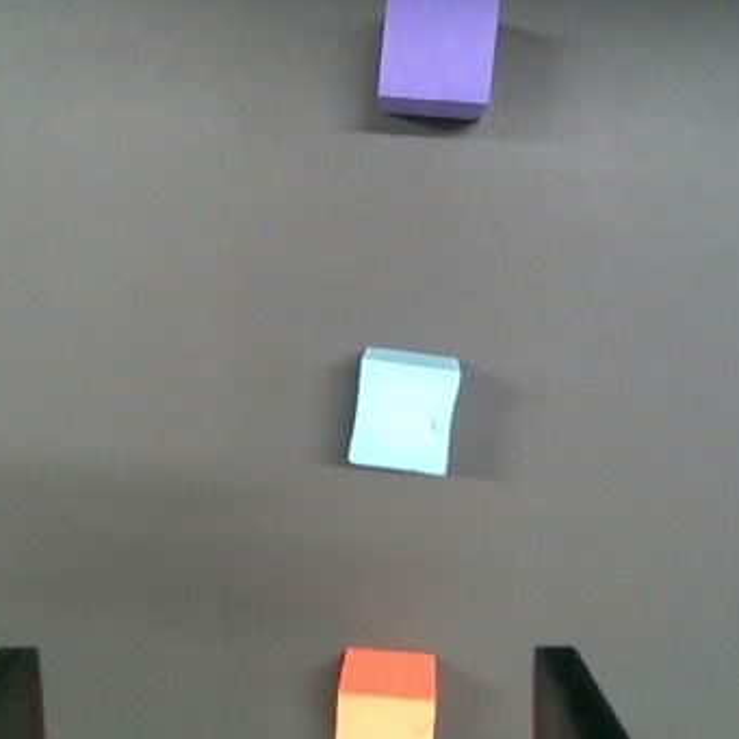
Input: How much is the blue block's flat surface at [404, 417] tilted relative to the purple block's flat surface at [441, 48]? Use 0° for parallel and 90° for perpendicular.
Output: 1°
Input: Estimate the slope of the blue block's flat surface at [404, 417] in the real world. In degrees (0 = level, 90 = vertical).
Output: 2°
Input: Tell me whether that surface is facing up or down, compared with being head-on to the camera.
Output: Down
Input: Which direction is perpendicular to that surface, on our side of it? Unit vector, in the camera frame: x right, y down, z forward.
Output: (-0.02, 0.14, -0.99)
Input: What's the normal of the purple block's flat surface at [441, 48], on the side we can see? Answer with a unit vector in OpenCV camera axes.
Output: (-0.04, 0.15, -0.99)
